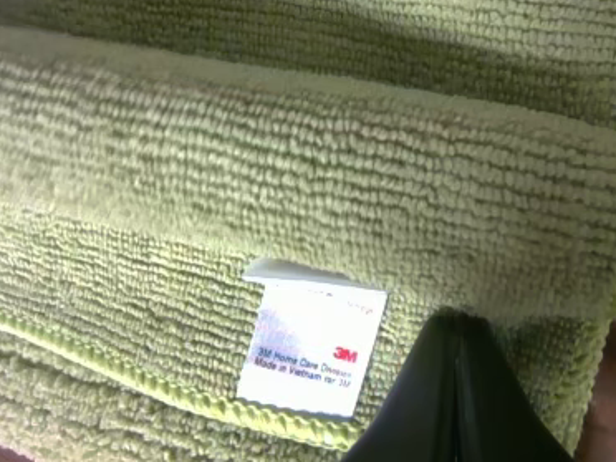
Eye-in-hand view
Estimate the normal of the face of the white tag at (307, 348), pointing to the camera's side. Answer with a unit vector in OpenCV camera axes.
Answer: x=-0.47, y=0.25, z=-0.85
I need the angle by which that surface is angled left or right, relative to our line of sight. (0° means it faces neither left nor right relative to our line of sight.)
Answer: 30 deg left
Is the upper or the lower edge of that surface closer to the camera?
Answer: Upper
